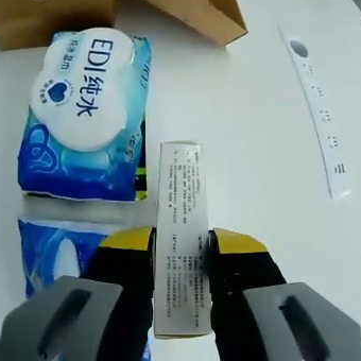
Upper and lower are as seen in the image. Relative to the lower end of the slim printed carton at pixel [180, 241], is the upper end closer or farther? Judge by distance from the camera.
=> Farther
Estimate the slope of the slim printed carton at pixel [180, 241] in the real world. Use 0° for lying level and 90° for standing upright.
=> 19 degrees
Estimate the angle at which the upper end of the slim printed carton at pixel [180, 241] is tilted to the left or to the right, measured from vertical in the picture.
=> 2 degrees left
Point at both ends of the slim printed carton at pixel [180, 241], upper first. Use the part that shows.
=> [178, 141] and [184, 338]
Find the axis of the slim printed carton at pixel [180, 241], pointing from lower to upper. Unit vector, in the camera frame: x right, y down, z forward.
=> (-0.03, -0.89, 0.45)
